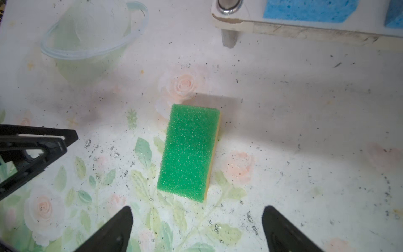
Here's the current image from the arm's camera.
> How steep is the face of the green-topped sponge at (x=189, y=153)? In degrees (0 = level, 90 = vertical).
1 degree
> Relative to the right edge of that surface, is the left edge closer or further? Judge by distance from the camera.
further
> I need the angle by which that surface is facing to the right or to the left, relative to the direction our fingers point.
16 degrees to the left
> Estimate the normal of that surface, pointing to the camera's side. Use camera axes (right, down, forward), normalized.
[-0.20, -0.13, -0.97]
